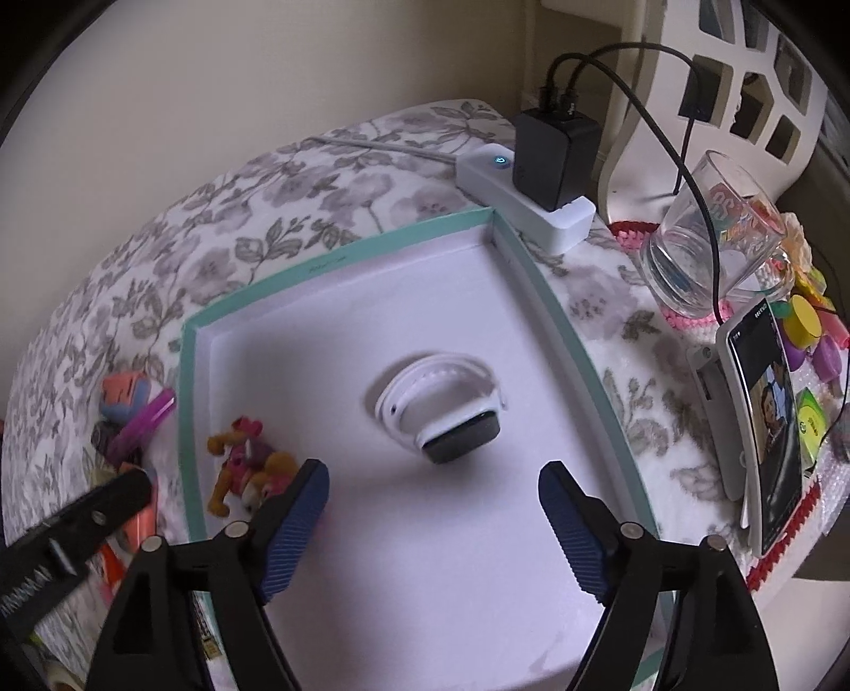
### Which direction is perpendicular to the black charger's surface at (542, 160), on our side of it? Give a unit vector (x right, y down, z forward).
x=-0.78, y=0.61, z=-0.17

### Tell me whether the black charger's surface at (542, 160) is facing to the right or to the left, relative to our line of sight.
left

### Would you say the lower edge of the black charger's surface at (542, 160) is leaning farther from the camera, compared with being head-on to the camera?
yes

